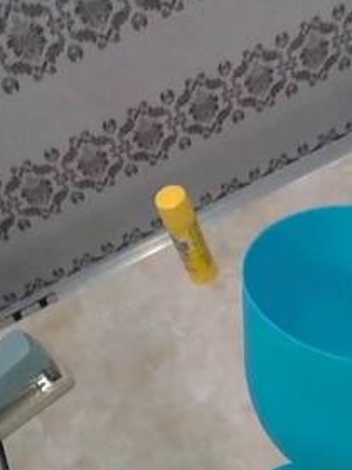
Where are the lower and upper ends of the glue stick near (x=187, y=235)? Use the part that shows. (x=208, y=282) and (x=165, y=187)
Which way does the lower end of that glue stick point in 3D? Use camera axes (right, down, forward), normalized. [0.30, 0.64, 0.71]
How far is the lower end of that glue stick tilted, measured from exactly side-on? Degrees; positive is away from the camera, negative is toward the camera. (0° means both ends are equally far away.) 46
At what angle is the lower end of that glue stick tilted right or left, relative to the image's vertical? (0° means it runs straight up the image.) 24° right
